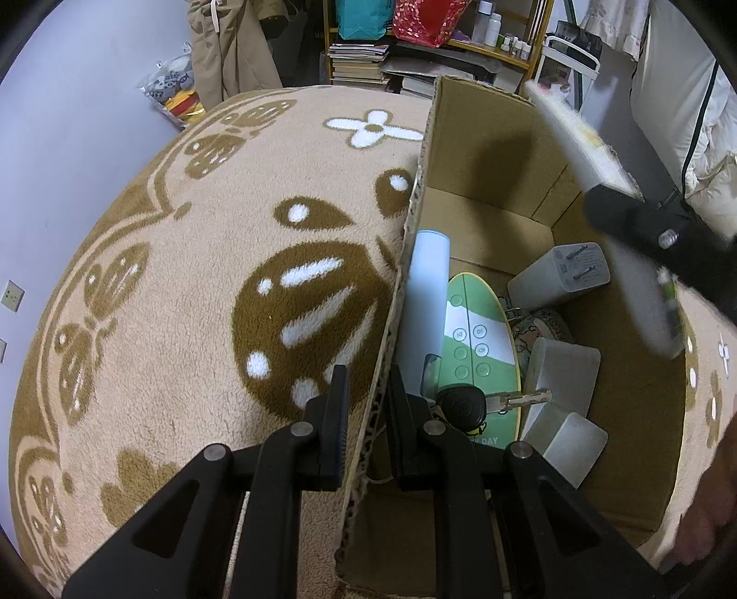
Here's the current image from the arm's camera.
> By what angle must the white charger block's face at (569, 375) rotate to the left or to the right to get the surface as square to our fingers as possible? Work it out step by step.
Normal (right, down, forward): x=-0.06, y=-0.17, z=-0.98
Fingers: x=-0.02, y=-0.26, z=0.97
Result: turn it 6° right
